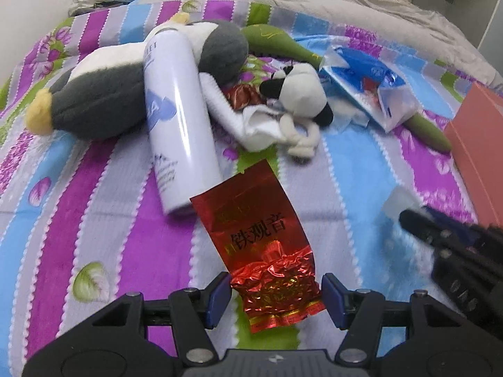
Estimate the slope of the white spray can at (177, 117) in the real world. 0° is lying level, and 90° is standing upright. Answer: 25°
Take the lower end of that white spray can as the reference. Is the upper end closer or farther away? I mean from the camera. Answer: Farther away
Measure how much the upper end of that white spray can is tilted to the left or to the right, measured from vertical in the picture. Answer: 9° left
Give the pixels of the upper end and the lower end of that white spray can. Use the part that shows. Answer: (165, 29) and (195, 207)
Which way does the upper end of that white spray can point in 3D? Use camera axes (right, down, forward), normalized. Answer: [-0.27, -0.94, 0.22]
